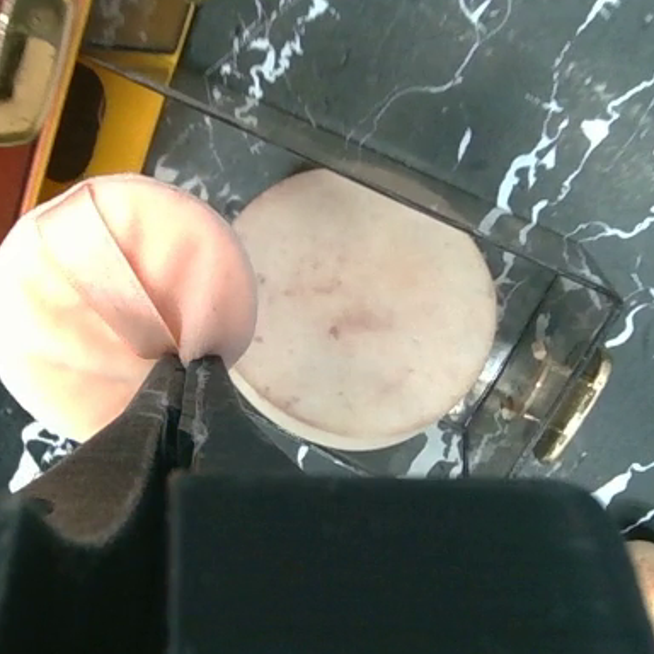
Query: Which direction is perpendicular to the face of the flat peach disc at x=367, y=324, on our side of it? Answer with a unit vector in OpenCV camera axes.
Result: x=0.13, y=-0.31, z=-0.94
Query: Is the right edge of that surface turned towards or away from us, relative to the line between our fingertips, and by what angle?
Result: 0 degrees
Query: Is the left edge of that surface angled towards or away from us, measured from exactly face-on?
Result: towards us
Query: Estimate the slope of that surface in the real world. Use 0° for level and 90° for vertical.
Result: 41 degrees
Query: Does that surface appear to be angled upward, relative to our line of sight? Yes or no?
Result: yes
